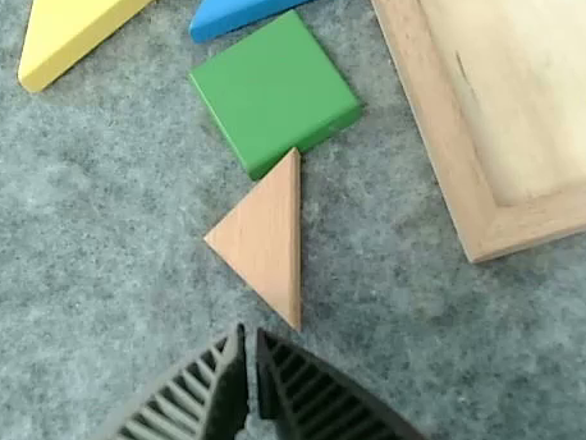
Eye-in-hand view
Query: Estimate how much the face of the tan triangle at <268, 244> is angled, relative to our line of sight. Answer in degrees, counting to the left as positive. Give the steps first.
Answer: Normal (right, down, forward): x=-0.12, y=-0.30, z=-0.95
Result: 10
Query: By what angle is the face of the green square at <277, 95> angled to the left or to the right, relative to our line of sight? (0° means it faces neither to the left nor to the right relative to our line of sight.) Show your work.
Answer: Normal (right, down, forward): x=-0.12, y=-0.29, z=-0.95
Result: Left by 9 degrees.
